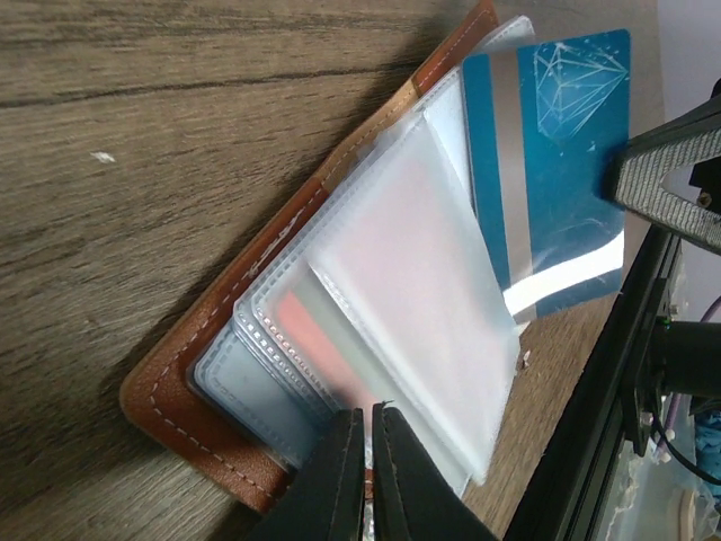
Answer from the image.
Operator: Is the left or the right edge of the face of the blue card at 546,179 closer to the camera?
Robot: left
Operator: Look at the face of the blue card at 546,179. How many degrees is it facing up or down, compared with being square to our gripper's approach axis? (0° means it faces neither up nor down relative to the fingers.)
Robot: up by 6 deg
